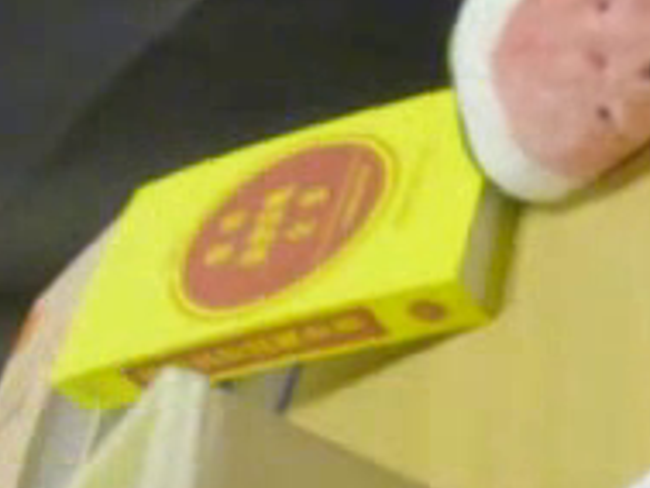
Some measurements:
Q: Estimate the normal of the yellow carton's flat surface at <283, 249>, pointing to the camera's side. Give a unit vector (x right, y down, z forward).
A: [-0.51, -0.60, -0.62]
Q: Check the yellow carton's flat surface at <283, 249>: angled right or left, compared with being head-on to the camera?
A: Left.
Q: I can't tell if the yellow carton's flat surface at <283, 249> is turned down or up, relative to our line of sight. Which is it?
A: Up.
